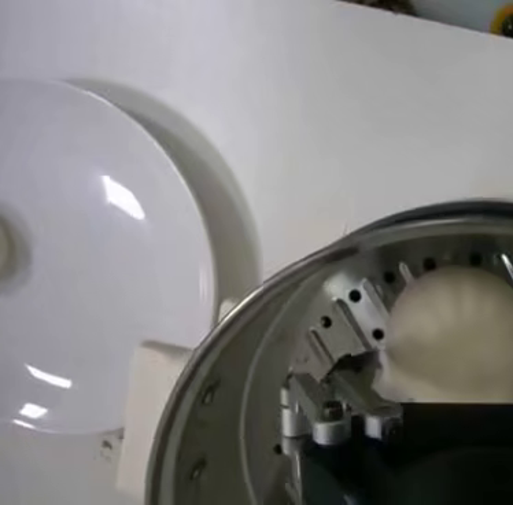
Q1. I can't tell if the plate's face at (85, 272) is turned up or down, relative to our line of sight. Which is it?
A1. Down.

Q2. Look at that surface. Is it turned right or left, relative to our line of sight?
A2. Left.

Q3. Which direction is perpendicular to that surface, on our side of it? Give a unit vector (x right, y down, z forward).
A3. x=-0.45, y=0.17, z=-0.87

